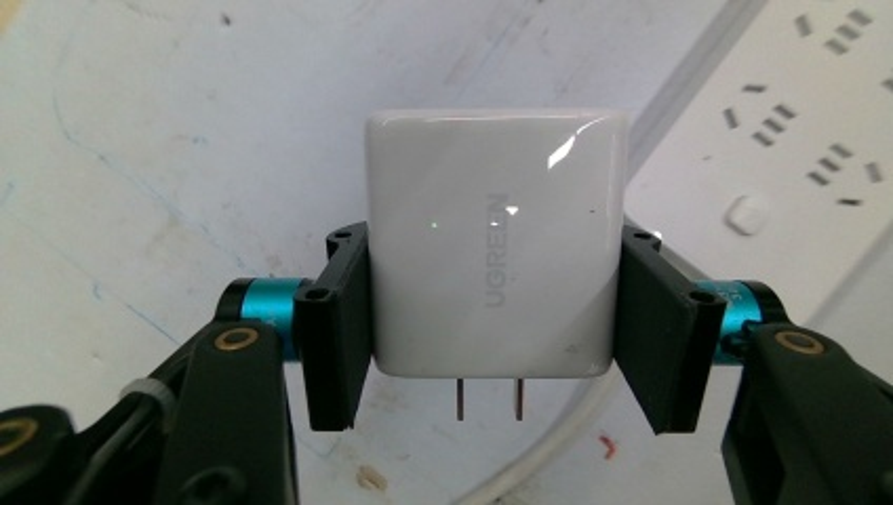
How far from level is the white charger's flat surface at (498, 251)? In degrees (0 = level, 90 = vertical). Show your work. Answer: Normal (right, down, forward): (-0.04, 0.22, -0.97)
Up: (-0.09, 0.03, -1.00)
Result: 11°
